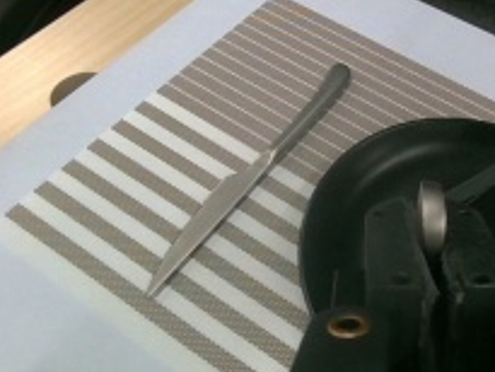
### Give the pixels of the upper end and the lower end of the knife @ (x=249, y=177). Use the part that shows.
(x=352, y=72) and (x=140, y=289)

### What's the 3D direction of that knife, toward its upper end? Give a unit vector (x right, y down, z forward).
(0.64, -0.68, 0.35)

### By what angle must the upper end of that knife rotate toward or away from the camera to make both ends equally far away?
Turn it toward the camera by 23 degrees

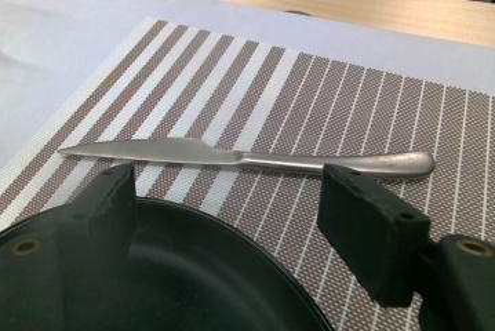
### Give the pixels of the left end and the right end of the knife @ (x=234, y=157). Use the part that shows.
(x=58, y=144) and (x=433, y=172)

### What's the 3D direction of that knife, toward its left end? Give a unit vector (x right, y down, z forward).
(-1.00, -0.08, 0.04)

